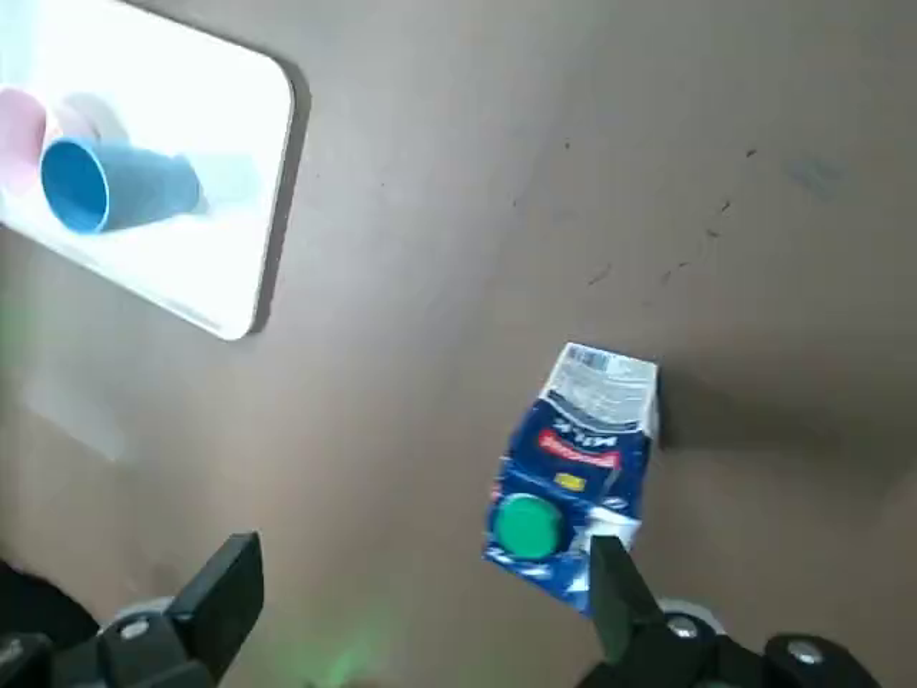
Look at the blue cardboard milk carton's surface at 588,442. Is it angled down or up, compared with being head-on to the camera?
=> Up
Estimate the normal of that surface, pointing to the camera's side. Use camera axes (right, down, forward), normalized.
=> (0.15, -0.90, -0.41)
